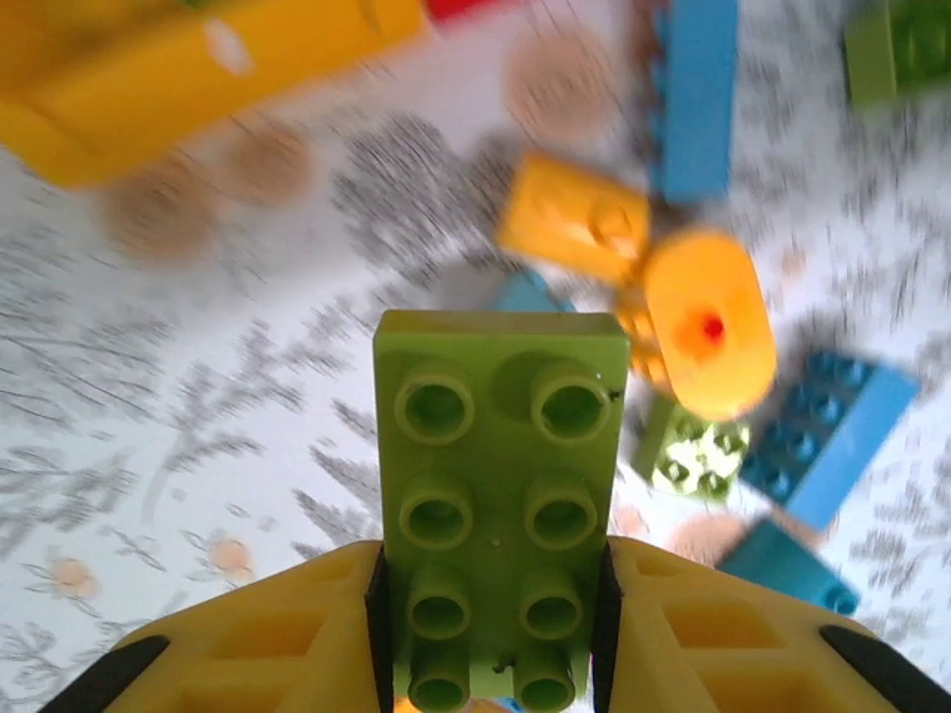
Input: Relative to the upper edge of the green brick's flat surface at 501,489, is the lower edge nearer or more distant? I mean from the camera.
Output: More distant.
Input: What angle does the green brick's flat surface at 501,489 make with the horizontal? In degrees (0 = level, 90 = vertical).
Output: 10 deg.
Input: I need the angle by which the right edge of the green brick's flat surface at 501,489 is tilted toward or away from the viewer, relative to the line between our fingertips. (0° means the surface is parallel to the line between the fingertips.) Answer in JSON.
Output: {"direction": "away", "degrees": 1}
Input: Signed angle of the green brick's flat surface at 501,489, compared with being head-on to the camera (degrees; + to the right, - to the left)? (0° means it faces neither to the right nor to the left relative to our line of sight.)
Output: 3
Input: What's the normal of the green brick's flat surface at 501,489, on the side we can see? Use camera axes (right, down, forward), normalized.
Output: (0.00, 0.29, -0.96)
